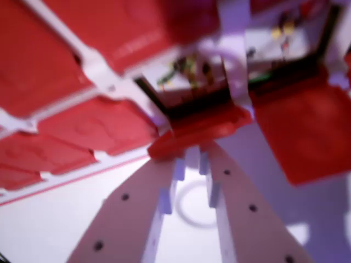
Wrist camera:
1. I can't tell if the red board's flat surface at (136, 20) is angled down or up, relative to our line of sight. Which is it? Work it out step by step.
Normal (right, down, forward): [0.20, 0.85, -0.49]
Result: down
